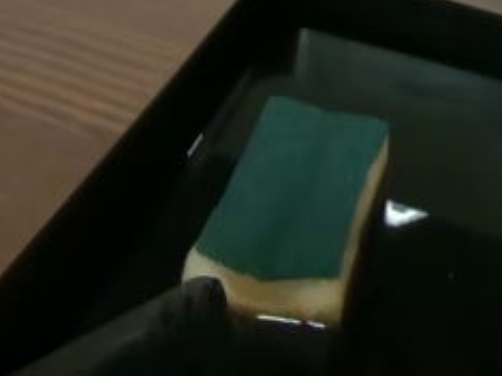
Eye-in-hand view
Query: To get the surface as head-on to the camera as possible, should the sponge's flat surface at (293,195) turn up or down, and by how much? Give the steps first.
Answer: Normal (right, down, forward): x=0.04, y=-0.69, z=-0.72
Result: turn it 43° down
